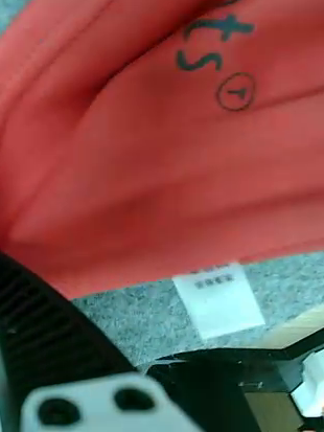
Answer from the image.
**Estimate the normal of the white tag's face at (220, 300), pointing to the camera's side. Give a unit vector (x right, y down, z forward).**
[0.36, 0.63, -0.68]

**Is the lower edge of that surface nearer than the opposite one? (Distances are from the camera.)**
no

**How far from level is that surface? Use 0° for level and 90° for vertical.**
5 degrees

